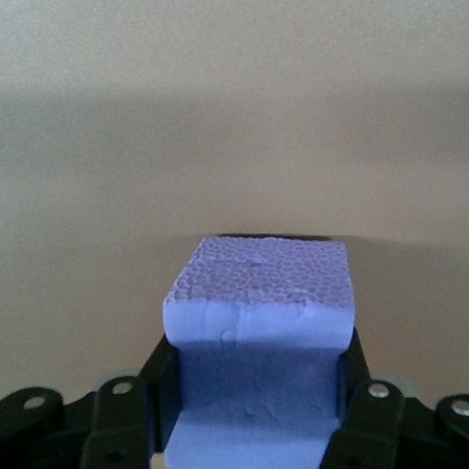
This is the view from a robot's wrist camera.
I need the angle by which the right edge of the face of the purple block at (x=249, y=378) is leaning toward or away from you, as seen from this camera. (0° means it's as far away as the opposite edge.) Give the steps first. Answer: Normal (right, down, forward): x=-0.12, y=0.31, z=-0.94
Result: 6 deg toward
